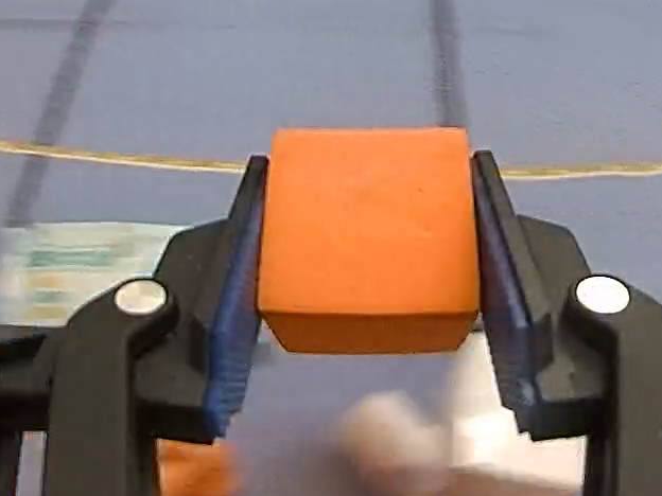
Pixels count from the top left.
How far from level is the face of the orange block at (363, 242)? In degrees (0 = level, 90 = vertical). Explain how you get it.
Normal (right, down, forward): (-0.11, -0.30, -0.95)
Up: (-0.04, -0.43, -0.90)
Result: 9°
